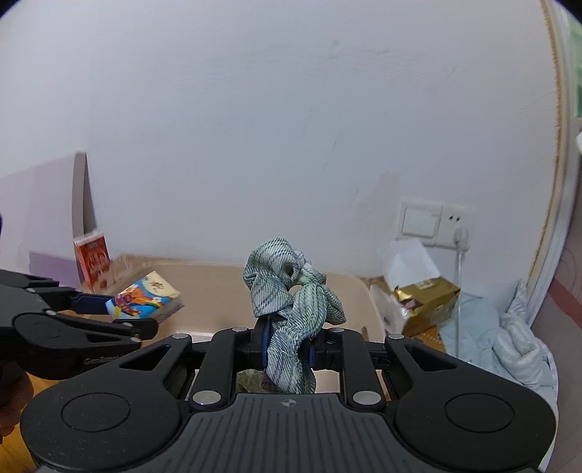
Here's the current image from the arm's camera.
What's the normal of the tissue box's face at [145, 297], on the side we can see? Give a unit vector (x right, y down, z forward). (0.19, -0.81, -0.55)
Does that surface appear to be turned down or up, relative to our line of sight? up
